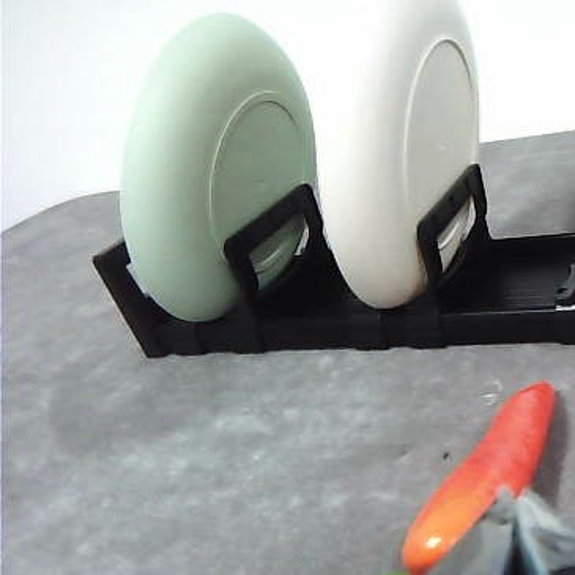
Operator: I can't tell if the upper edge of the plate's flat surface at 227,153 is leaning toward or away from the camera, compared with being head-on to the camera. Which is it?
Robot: Toward the camera.
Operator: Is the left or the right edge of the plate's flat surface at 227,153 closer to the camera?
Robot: The left edge.
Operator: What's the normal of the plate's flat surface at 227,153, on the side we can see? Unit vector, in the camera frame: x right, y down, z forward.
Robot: (0.86, 0.23, -0.46)
